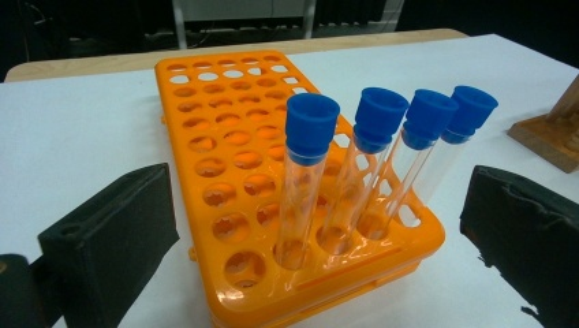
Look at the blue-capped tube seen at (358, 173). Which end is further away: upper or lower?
The lower end.
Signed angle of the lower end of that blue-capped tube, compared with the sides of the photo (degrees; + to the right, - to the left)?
-20
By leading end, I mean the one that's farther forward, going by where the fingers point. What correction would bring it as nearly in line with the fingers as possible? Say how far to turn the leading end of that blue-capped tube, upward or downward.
Turn it upward by 66°.
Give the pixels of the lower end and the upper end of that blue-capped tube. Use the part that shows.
(329, 253) and (388, 90)
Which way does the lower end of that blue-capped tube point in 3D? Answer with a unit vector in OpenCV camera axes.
[-0.11, 0.74, 0.66]
